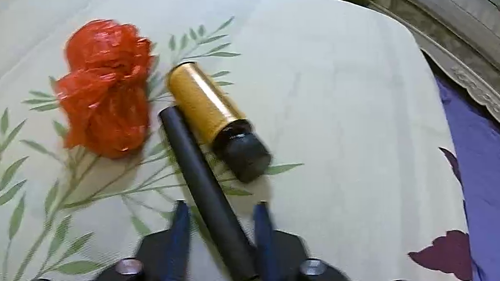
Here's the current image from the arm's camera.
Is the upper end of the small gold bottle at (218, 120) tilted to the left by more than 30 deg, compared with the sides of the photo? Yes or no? yes
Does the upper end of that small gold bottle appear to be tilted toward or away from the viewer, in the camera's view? away
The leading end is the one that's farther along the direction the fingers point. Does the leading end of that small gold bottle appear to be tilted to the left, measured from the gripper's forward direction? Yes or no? yes
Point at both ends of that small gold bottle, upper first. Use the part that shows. (175, 66) and (261, 174)
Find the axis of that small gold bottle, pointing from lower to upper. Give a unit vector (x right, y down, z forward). (-0.59, -0.72, 0.37)
